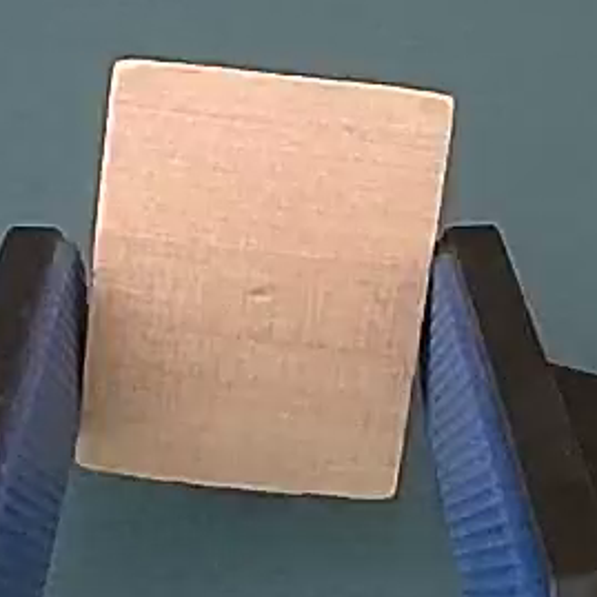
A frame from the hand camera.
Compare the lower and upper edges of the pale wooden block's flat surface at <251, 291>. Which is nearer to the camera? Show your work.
Normal (right, down, forward): [-0.03, 0.34, -0.94]
Result: Upper.

